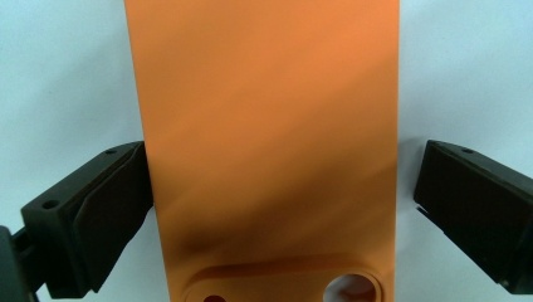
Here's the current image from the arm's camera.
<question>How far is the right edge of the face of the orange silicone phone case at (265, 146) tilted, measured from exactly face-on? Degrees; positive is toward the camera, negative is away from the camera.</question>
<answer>0</answer>
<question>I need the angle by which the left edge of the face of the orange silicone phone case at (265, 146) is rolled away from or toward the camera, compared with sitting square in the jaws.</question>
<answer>1° toward the camera.</answer>
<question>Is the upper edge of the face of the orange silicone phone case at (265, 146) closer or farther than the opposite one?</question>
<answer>Closer.</answer>
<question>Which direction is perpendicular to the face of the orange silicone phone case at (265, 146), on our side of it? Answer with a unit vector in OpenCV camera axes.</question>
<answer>(0.01, 0.22, -0.97)</answer>
